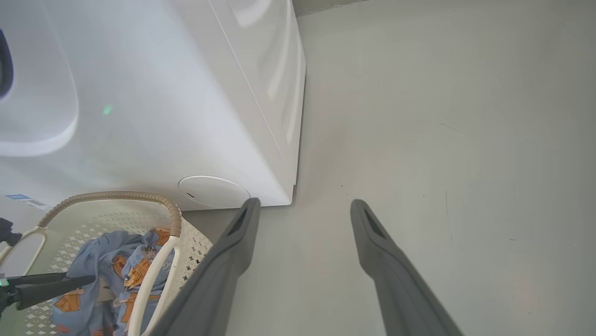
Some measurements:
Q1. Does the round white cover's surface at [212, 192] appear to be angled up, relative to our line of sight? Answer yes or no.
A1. no

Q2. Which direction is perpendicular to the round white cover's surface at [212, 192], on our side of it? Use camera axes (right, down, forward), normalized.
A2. x=-0.06, y=0.83, z=-0.56

